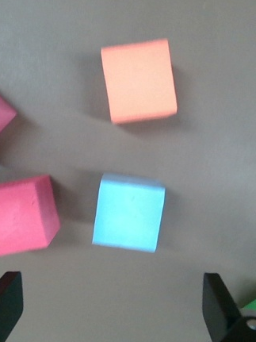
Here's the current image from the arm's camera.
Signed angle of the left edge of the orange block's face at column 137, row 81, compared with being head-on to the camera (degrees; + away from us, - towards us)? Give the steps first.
Normal (right, down, forward): (0.03, 0.11, -0.99)
Result: -3
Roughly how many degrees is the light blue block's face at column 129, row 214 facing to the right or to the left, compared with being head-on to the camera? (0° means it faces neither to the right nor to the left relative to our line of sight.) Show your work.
Normal (right, down, forward): (0.02, 0.11, -0.99)
Result: 1° to the right.
